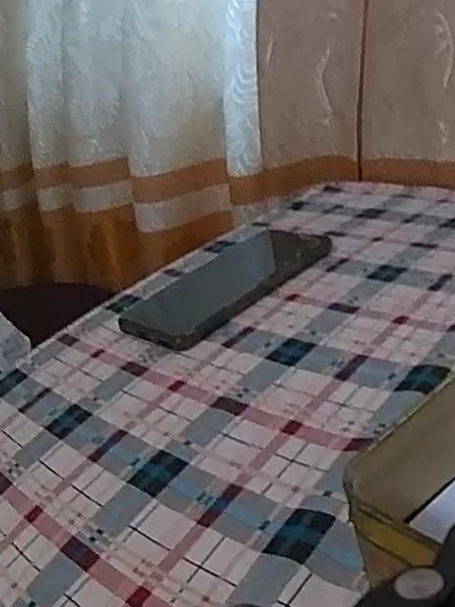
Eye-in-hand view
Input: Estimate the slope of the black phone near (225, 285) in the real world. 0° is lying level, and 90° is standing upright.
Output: 1°
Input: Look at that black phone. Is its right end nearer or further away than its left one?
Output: further away
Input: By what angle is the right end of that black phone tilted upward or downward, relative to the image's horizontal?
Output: 30° up
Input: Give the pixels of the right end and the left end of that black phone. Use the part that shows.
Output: (326, 230) and (127, 345)
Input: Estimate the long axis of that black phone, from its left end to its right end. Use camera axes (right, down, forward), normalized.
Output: [0.75, -0.41, 0.51]
